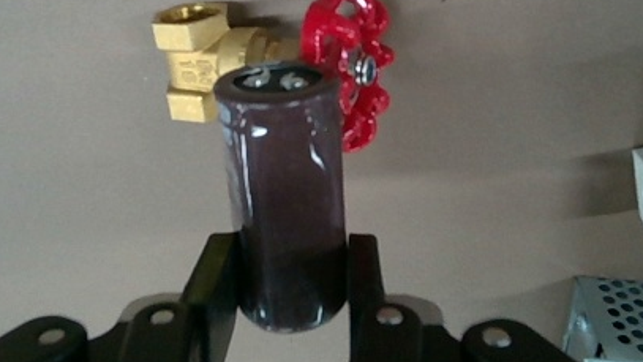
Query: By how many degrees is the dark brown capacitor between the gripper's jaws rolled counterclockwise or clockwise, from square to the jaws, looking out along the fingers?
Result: counterclockwise by 4 degrees
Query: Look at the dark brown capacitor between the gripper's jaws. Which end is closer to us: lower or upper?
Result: the upper end
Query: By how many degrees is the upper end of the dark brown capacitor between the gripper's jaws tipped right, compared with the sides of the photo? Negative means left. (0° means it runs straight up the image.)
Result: -7
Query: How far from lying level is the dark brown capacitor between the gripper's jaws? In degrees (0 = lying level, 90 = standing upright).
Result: 6 degrees
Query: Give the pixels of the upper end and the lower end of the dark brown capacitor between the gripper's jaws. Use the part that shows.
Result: 271,61 and 302,331
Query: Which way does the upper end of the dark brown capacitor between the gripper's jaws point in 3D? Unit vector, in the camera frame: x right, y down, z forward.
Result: x=-0.09, y=-0.89, z=-0.44
